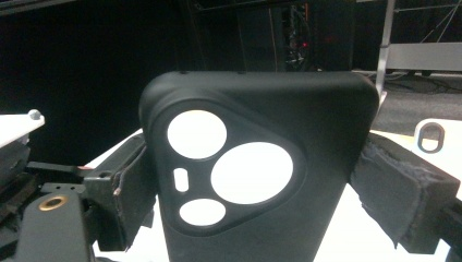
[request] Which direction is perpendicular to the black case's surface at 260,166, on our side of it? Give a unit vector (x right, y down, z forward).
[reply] x=0.10, y=0.43, z=-0.90
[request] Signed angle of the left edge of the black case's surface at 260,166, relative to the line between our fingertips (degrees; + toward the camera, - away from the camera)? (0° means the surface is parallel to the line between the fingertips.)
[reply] 6
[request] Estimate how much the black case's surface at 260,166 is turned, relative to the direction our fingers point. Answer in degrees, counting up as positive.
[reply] -8
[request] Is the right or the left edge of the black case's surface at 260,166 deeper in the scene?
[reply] Right
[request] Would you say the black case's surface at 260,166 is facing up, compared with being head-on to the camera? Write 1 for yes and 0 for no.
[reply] 0
